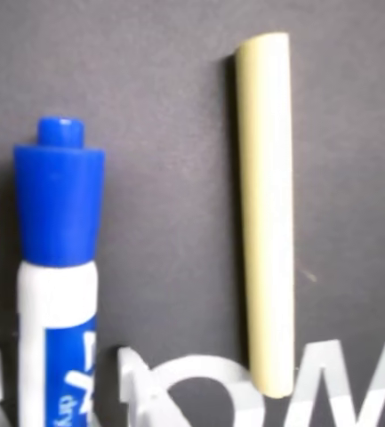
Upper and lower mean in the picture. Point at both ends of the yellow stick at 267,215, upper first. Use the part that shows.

261,35 and 271,397

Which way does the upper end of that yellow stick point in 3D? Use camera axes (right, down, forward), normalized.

x=-0.08, y=-0.96, z=-0.25

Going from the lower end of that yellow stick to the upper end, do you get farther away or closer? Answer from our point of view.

closer

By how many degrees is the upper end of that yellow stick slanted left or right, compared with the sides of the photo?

2 degrees left

